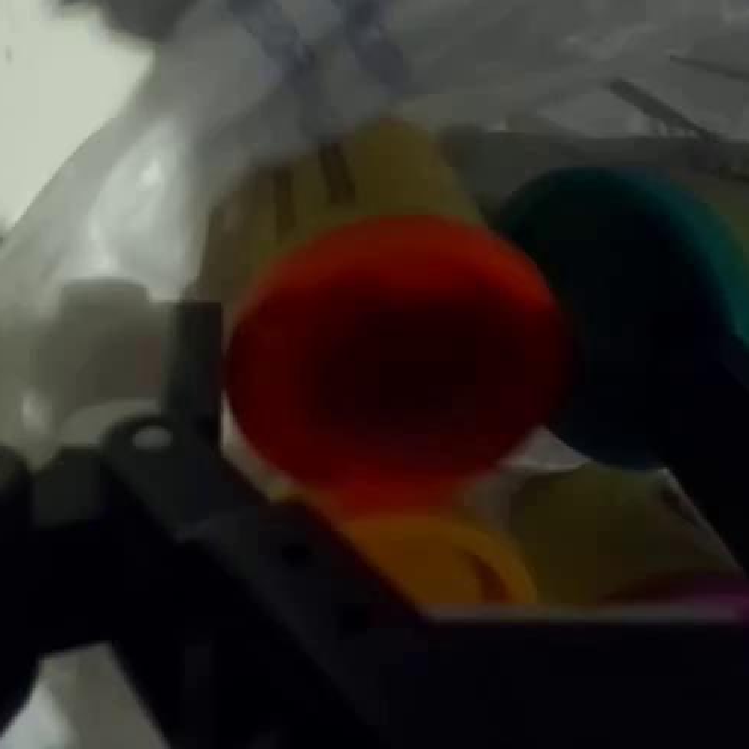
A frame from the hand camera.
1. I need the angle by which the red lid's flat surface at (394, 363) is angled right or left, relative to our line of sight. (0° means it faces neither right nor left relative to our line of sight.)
Right by 12°.
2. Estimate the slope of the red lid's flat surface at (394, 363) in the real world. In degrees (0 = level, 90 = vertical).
2°.
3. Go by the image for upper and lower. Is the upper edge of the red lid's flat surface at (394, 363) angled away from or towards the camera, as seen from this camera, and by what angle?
Towards by 30°.
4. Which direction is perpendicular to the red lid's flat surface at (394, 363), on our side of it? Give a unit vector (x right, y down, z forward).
(0.16, 0.50, -0.85)
